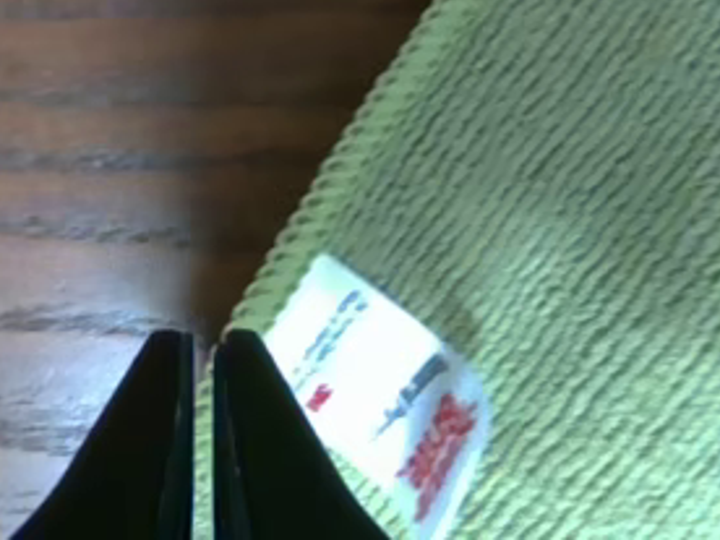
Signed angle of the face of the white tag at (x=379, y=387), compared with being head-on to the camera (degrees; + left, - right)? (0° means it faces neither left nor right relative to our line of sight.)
-4
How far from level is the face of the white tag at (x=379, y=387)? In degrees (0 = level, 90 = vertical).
4°
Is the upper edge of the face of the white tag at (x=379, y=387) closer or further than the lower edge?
Closer
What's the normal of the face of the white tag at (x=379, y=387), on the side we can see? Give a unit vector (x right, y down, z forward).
[0.05, 0.25, -0.97]
